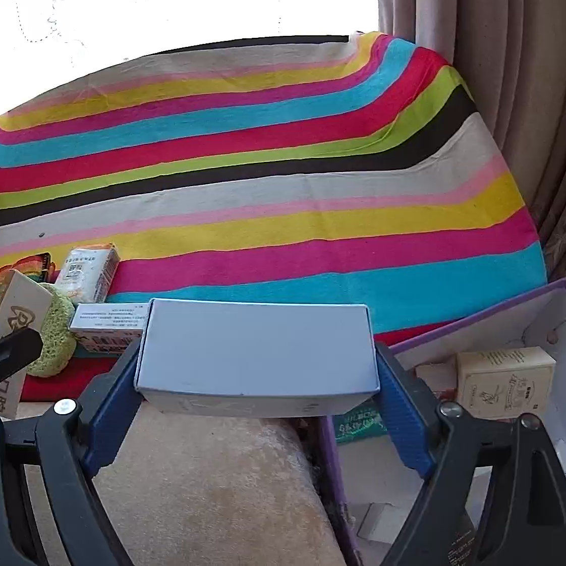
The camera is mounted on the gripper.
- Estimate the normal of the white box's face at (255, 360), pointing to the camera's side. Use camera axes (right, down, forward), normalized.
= x=0.07, y=-0.54, z=-0.84
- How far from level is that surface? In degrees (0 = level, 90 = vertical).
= 10°
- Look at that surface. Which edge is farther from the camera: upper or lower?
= upper
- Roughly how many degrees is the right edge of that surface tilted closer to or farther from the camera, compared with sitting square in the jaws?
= 0°
